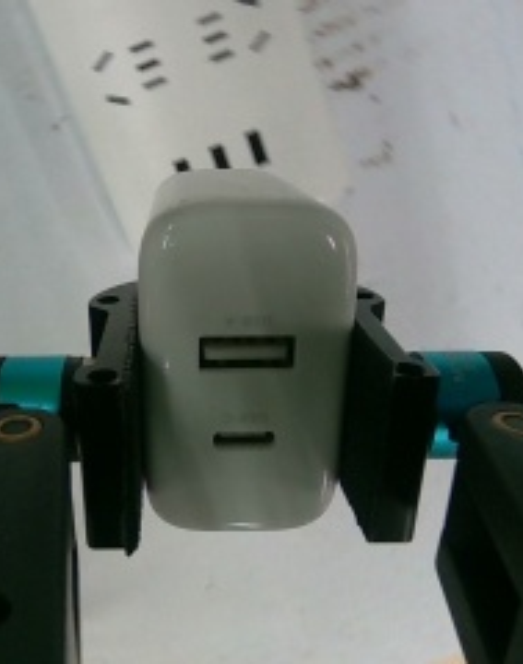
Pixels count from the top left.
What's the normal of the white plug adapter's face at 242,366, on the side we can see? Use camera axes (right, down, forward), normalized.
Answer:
x=0.13, y=0.28, z=-0.95
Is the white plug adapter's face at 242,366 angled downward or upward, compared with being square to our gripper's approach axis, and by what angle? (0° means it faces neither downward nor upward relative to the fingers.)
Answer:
1° upward
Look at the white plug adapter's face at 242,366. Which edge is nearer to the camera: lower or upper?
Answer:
The upper edge
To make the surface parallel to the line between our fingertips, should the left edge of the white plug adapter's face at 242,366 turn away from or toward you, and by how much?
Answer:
Turn it 1° toward me
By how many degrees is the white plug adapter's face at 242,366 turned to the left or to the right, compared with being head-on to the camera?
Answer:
6° to the right
